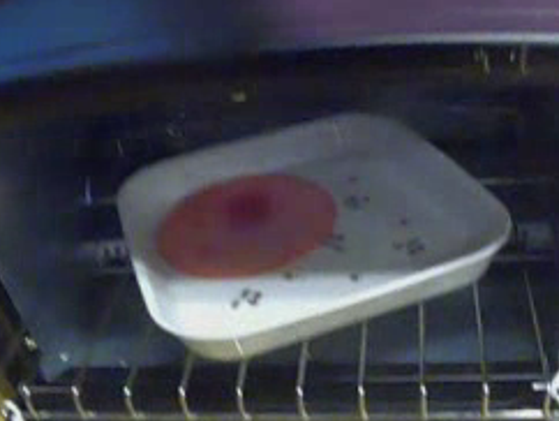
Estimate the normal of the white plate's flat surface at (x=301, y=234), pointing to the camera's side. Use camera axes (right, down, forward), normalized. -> x=-0.13, y=-0.78, z=-0.61
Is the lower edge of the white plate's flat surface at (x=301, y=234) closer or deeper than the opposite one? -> Closer.
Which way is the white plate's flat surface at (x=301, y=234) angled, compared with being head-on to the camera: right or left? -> Left.
